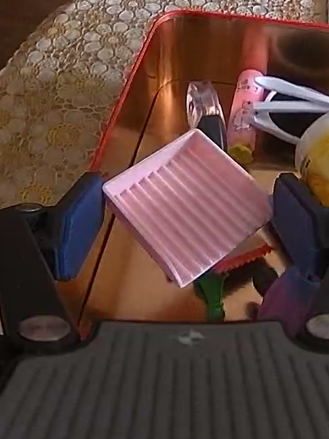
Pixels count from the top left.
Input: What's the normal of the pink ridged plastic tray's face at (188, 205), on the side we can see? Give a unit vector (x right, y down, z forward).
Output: (-0.06, -0.40, -0.91)
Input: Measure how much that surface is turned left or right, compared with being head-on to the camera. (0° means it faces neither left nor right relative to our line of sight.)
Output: left by 1°
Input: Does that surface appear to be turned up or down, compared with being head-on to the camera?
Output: up
